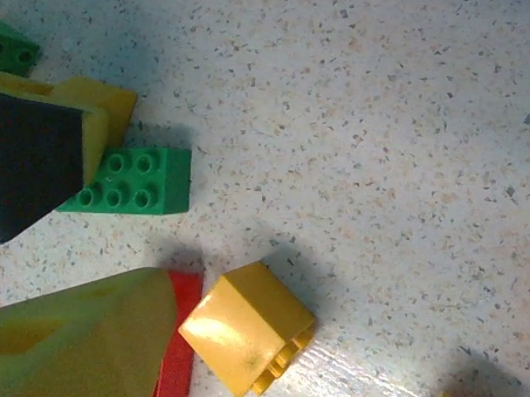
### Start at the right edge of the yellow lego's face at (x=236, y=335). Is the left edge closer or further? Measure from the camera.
Further.

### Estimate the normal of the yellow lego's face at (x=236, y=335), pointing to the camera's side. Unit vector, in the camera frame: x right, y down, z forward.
x=-0.46, y=0.03, z=-0.89

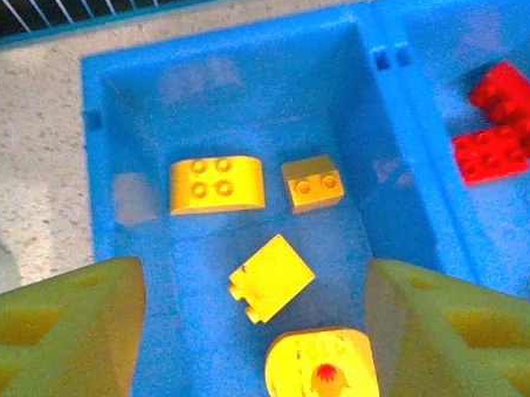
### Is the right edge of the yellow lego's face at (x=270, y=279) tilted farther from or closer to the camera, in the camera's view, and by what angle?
Closer by 1 degree.

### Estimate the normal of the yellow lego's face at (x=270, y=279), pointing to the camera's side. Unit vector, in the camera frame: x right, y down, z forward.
x=-0.02, y=-0.20, z=-0.98

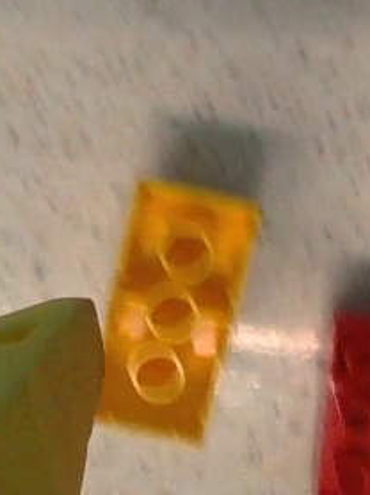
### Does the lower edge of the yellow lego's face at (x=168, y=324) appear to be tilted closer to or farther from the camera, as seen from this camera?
Farther.

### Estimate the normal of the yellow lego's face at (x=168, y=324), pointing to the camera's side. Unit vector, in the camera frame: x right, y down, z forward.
x=-0.14, y=0.29, z=-0.95

